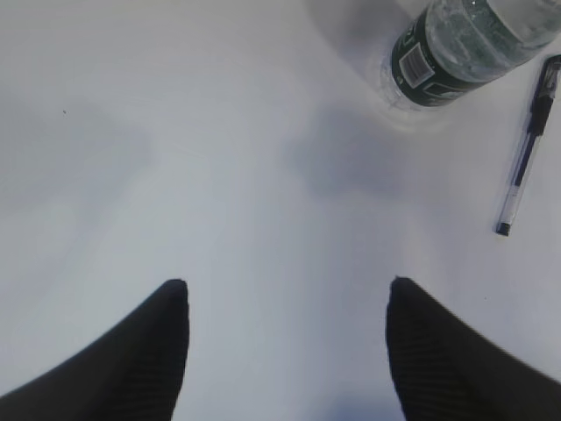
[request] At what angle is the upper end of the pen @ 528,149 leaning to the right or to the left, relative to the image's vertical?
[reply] Right by 17°.
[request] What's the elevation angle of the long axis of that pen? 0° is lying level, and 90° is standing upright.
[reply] 3°.
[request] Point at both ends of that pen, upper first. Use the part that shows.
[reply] 557,55 and 502,235
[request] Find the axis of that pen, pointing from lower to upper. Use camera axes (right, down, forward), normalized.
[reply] x=0.31, y=-0.95, z=0.00
